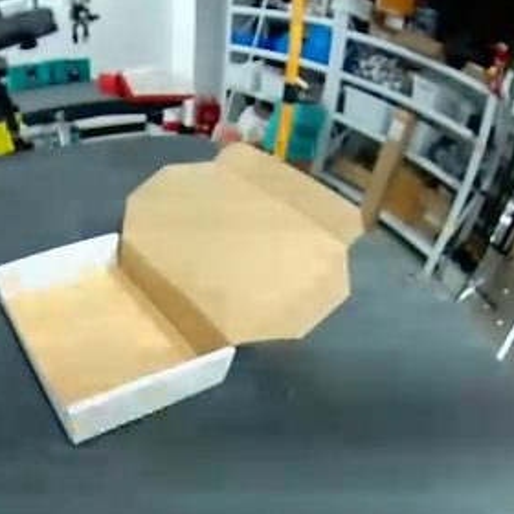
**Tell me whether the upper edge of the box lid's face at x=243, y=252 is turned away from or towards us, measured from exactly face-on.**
away

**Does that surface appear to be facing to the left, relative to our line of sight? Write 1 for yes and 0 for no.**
1

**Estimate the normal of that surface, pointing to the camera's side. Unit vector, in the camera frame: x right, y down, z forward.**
[-0.18, -0.59, -0.79]

